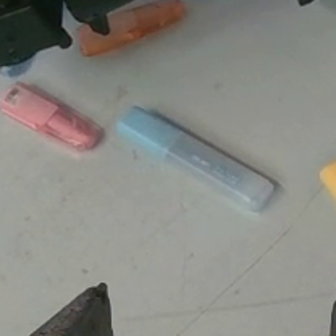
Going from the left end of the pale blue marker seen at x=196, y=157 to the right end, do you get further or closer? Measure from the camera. closer
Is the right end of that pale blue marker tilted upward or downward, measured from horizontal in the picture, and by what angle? down by 30 degrees
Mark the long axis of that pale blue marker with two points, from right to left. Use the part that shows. x=269, y=198 and x=122, y=114
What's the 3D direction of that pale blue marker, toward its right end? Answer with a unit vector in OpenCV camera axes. (0.80, 0.47, -0.38)
